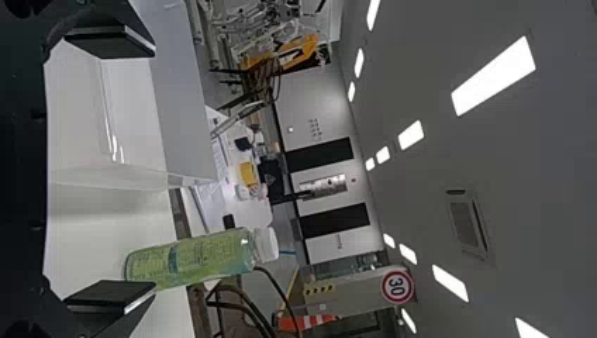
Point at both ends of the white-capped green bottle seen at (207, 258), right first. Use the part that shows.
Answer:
(277, 244) and (124, 274)
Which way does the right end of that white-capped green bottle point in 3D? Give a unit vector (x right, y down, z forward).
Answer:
x=0.98, y=-0.18, z=0.03
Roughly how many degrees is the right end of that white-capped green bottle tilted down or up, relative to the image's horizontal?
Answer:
11 deg up
